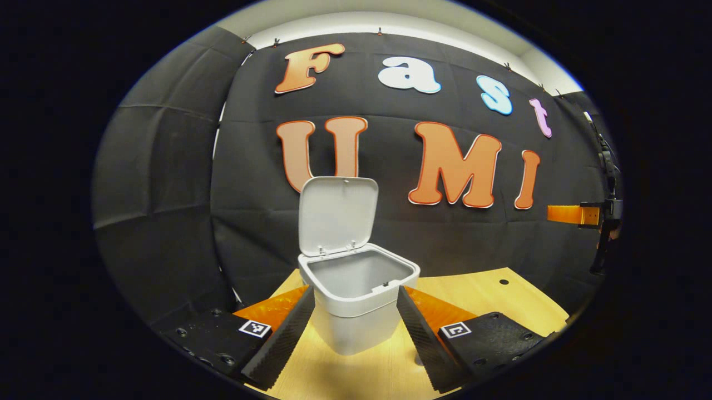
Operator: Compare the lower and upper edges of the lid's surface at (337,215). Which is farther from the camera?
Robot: The lower edge.
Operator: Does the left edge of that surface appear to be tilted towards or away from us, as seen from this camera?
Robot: Towards us.
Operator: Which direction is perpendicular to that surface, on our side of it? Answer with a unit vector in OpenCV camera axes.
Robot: (0.55, 0.24, -0.80)
